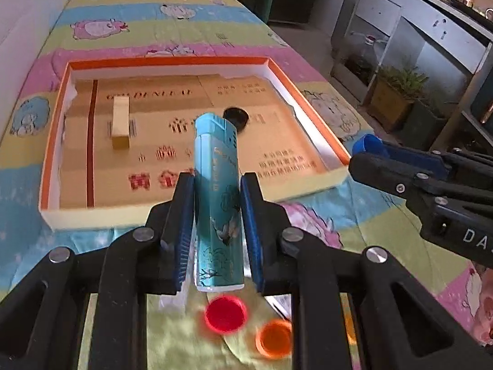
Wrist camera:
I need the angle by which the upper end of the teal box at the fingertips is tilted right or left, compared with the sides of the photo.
Left by 2°

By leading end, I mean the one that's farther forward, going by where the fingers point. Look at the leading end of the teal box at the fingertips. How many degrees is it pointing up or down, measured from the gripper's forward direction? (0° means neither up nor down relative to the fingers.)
Up by 42°

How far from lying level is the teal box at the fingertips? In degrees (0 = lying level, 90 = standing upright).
19°

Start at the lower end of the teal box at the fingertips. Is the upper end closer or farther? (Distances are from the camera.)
Farther

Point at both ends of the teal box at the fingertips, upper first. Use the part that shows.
(215, 113) and (221, 291)

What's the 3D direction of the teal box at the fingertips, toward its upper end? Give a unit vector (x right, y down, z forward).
[-0.07, -0.96, 0.28]

